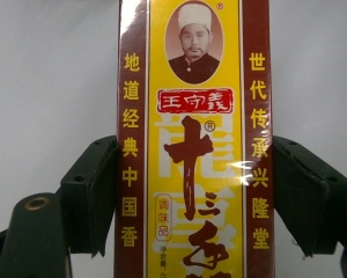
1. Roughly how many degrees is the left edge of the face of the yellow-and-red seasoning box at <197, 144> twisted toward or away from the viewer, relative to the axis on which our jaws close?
3 degrees away
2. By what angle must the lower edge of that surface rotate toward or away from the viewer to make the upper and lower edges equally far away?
turn it 3 degrees away from the viewer
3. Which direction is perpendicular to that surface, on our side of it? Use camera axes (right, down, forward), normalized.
x=-0.02, y=-0.07, z=-1.00
